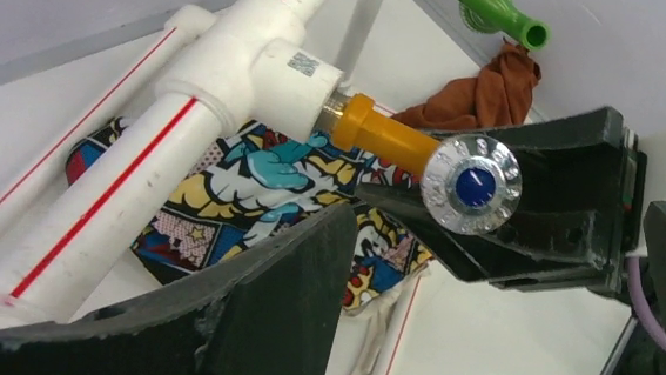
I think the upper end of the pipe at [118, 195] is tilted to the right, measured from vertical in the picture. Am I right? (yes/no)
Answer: Yes
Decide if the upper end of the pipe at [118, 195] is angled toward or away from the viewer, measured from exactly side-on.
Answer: Away
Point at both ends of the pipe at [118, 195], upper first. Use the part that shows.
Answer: [196, 100] and [20, 310]
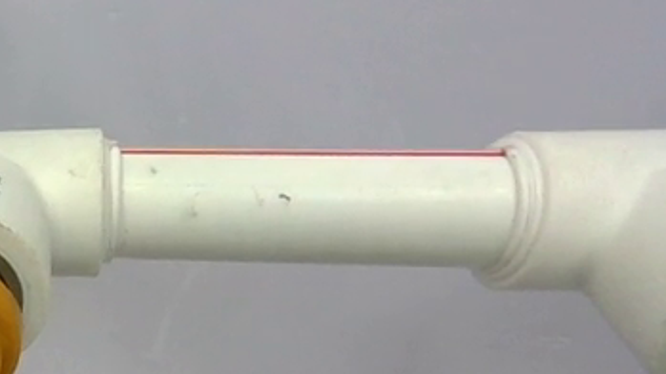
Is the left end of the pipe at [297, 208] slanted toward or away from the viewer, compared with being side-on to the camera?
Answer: Toward
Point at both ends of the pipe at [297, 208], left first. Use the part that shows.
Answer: [115, 209] and [515, 207]
